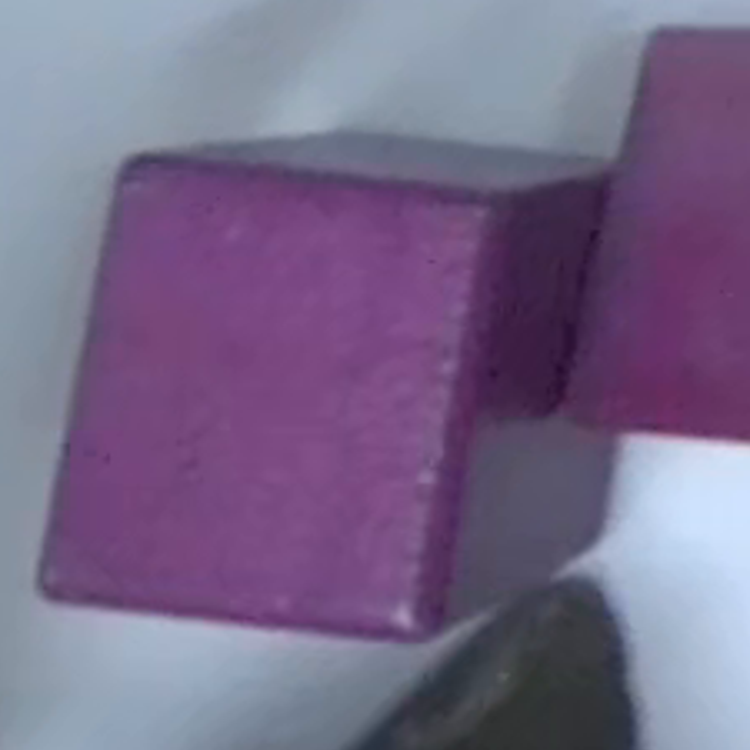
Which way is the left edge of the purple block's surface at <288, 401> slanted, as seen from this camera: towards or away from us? away from us
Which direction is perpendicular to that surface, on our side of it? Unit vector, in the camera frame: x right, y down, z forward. [-0.47, 0.05, -0.88]
